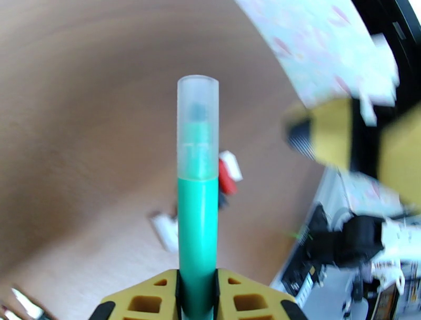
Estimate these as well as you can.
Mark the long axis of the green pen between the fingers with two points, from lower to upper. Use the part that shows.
(x=196, y=319) and (x=199, y=75)
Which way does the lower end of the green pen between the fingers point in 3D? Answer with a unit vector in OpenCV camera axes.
x=-0.02, y=1.00, z=0.06
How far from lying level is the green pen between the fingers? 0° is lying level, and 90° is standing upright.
17°
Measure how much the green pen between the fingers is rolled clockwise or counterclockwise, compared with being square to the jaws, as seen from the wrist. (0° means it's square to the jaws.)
CW by 1°
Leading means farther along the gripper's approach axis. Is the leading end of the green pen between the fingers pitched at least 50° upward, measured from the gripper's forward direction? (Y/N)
Y
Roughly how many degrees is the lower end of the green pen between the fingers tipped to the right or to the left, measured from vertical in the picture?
Left by 1°
